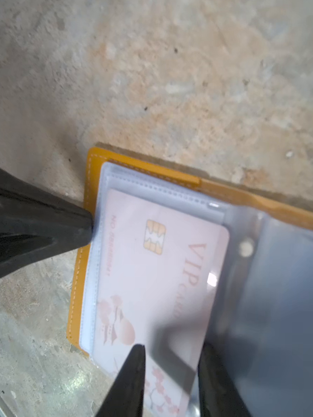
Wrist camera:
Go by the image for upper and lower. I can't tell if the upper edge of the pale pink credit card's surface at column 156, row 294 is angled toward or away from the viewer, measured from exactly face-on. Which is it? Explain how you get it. Normal (right, down, forward): [-0.55, 0.07, -0.83]
Result: Toward.
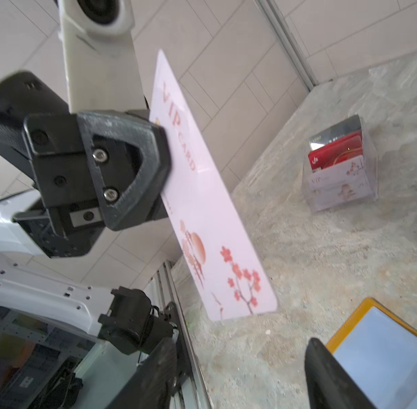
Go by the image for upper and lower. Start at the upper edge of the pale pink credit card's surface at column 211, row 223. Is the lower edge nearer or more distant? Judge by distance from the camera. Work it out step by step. Normal (right, down, forward): [-0.85, 0.19, -0.48]
Result: More distant.
